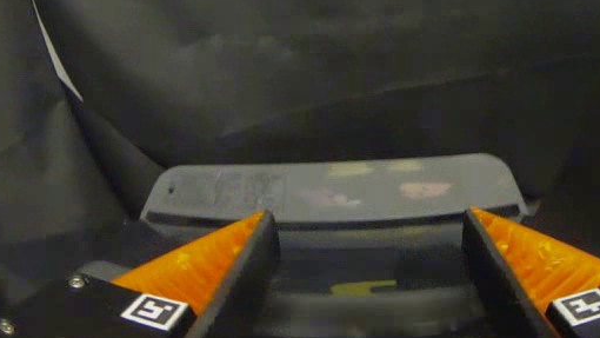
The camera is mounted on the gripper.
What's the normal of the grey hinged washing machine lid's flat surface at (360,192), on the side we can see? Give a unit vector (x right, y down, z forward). (-0.15, -0.63, -0.76)
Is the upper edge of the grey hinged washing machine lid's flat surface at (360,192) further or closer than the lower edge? Further
